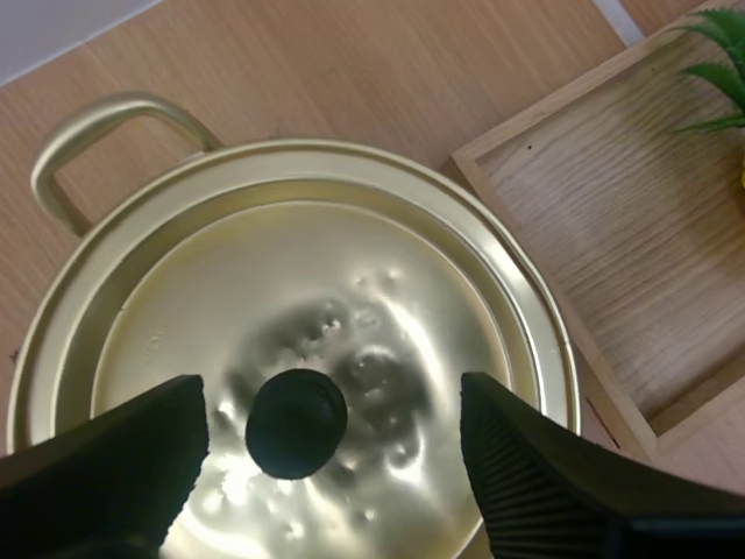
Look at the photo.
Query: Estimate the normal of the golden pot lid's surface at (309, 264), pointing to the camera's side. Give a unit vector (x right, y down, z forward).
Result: x=0.02, y=-0.14, z=-0.99
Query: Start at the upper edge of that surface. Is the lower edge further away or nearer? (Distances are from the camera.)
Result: Nearer.
